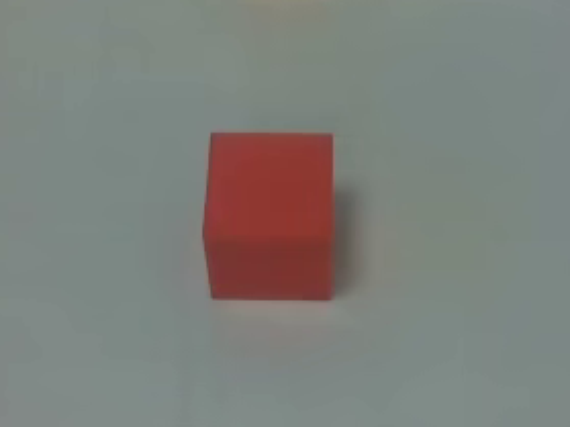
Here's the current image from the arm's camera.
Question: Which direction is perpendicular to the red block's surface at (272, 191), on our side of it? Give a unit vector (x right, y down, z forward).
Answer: x=-0.01, y=-0.54, z=-0.84

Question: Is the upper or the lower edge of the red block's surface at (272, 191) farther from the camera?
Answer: Upper.

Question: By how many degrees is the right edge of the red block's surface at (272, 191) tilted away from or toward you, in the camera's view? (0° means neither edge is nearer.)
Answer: Toward by 2 degrees.

